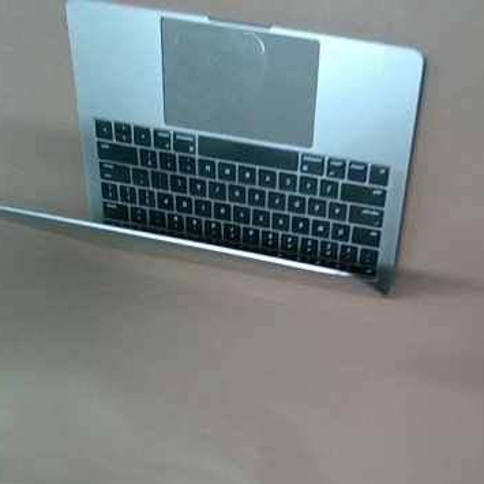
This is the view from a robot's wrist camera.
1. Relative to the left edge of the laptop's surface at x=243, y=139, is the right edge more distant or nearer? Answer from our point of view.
nearer
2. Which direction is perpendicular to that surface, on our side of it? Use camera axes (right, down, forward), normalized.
(-0.40, 0.24, -0.88)
